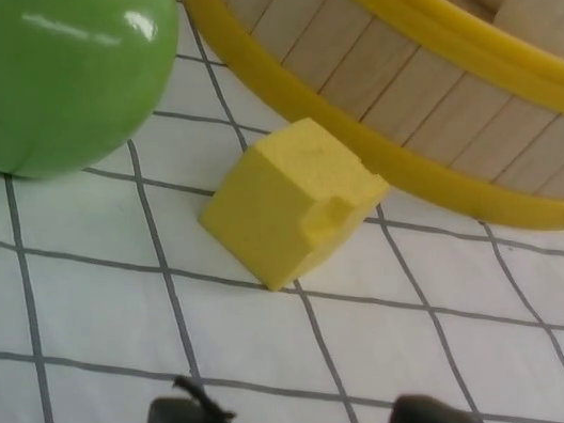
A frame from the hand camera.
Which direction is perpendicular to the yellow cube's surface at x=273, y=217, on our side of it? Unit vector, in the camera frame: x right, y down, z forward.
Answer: x=-0.49, y=0.28, z=-0.82
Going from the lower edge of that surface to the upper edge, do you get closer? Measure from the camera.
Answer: Yes
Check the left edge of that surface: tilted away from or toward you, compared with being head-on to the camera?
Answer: Away
